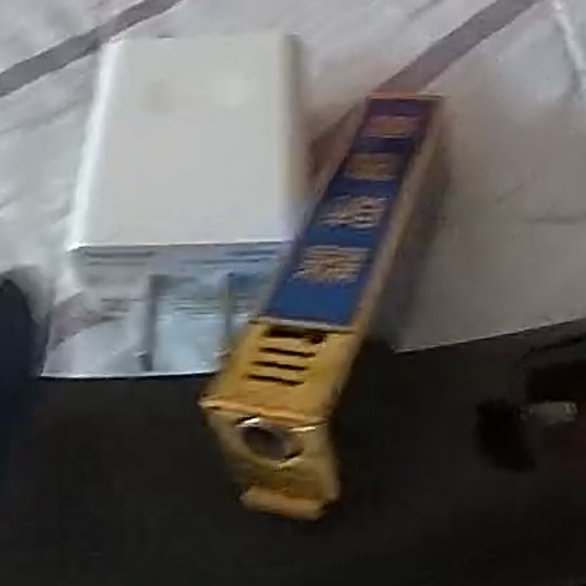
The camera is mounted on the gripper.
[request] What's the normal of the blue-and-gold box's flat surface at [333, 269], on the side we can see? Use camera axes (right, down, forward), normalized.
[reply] [-0.08, -0.72, -0.69]
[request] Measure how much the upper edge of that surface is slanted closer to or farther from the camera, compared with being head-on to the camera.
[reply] 48 degrees farther from the camera.
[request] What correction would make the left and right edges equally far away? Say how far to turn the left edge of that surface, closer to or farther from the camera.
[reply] Turn it 5 degrees closer to the camera.
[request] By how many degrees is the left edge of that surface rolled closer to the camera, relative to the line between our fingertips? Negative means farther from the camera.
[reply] -4
